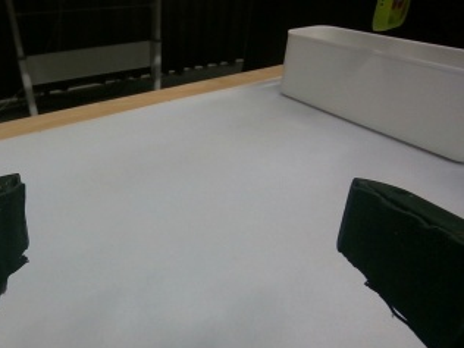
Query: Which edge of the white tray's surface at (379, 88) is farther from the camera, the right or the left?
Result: left
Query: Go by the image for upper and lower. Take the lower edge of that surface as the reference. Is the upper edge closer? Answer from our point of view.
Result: yes
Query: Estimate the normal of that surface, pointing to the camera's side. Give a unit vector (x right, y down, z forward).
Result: x=-0.72, y=0.33, z=-0.61
